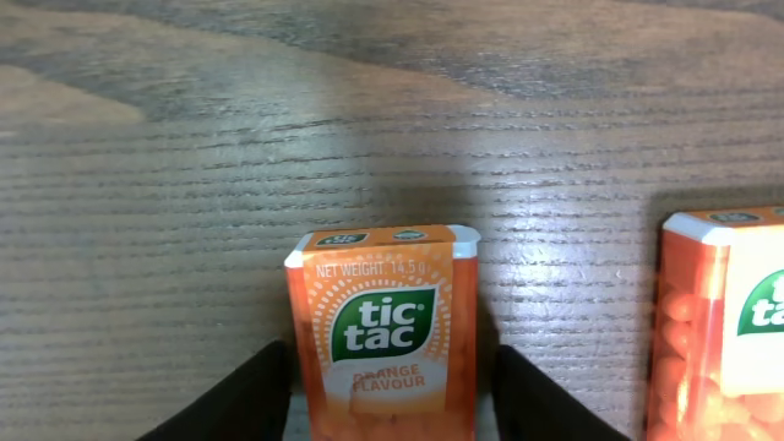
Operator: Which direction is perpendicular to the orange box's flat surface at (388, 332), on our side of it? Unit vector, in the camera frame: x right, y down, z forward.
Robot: x=0.03, y=0.21, z=-0.98
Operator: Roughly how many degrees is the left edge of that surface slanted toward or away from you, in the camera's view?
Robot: toward by 1 degree
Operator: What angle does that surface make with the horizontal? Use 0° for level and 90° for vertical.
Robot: 1 degree
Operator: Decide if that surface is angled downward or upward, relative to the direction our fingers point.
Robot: up
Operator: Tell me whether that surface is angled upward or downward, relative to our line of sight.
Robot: down
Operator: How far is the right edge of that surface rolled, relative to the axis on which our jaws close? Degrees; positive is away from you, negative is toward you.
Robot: 4
